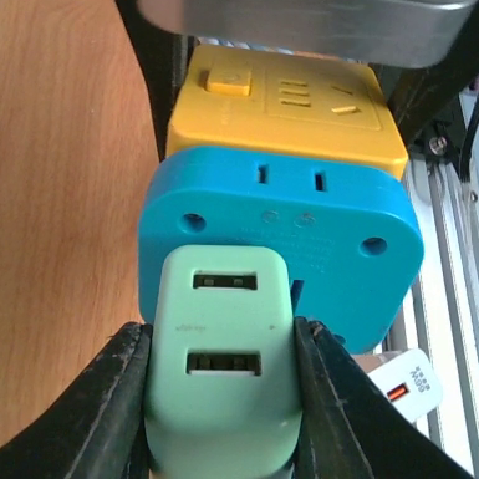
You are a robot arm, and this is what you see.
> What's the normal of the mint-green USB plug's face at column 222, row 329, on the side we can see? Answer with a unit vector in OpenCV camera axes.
x=0.06, y=-0.68, z=-0.73
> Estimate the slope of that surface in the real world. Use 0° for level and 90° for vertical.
30°
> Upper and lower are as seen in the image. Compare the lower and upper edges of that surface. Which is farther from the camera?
upper
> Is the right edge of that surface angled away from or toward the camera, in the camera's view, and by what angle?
away by 3°
